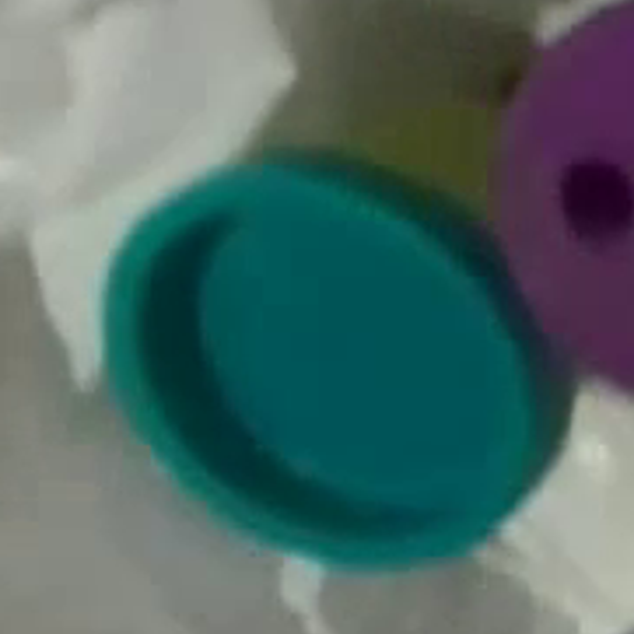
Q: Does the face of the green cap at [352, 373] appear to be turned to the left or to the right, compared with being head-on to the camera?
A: left
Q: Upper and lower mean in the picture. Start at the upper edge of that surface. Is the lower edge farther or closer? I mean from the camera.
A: farther
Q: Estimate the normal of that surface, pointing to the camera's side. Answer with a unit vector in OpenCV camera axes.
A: x=-0.64, y=0.48, z=-0.60
